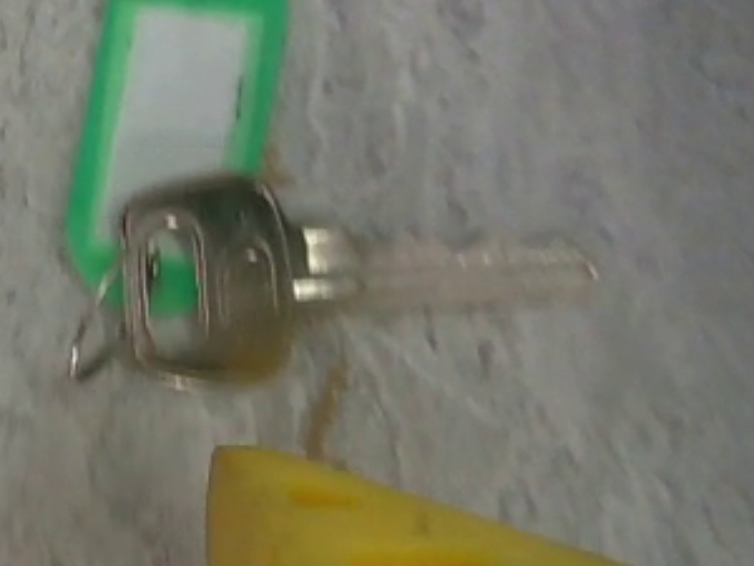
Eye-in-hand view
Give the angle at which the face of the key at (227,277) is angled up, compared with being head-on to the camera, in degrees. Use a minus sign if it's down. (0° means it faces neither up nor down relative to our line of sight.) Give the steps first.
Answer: Normal (right, down, forward): [-0.05, 0.12, -0.99]
Result: -7
